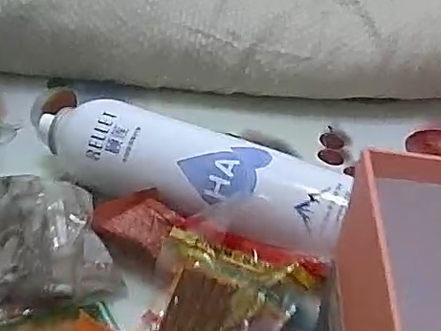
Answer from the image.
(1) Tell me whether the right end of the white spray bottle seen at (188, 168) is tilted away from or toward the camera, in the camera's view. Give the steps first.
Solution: Ends: right (346, 222); left (29, 119)
Axis, left to right (right, down, forward): x=0.91, y=0.29, z=-0.30
Result: Toward.
